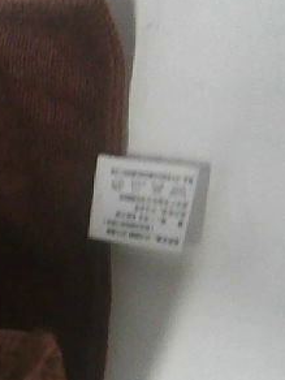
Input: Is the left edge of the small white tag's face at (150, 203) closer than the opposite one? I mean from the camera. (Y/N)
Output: N
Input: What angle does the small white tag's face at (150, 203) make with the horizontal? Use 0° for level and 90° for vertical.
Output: 1°.
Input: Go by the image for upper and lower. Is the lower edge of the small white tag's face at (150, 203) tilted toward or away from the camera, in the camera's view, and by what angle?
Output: 3° away from the camera.
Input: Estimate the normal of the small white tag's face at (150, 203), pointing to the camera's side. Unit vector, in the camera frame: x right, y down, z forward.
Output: (-0.17, 0.03, -0.99)
